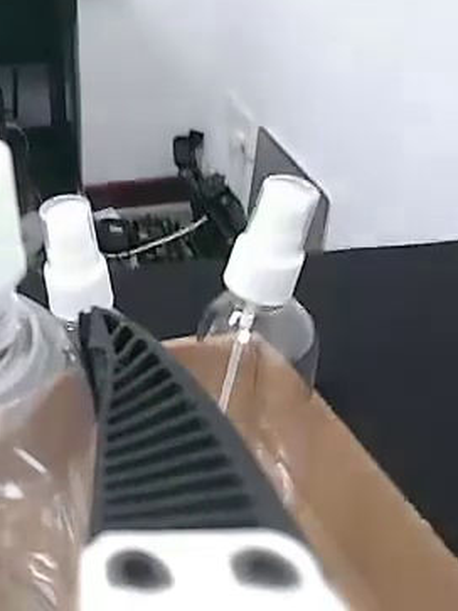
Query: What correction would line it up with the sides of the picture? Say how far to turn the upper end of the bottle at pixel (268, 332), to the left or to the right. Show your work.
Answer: Ends: upper (265, 175); lower (271, 501)
Result: Turn it to the right by 1 deg
